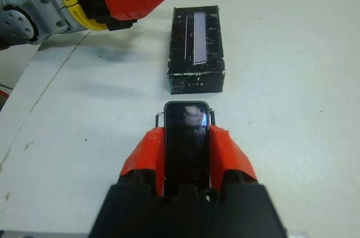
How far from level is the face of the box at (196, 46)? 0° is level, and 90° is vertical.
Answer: 0 deg.
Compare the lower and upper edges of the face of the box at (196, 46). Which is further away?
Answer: Upper.
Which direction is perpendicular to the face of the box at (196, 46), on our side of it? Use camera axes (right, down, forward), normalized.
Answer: (-0.12, -0.55, -0.83)
